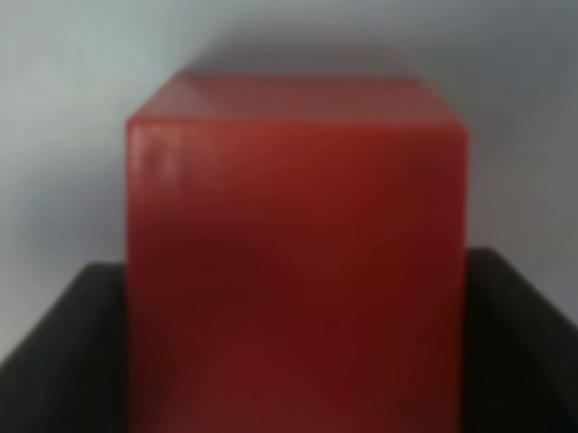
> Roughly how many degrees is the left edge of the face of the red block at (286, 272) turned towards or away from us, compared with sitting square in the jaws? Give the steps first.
Normal (right, down, forward): x=0.07, y=0.31, z=-0.95
Line between the fingertips: x=1.00, y=0.00, z=0.08
Result: 0 degrees
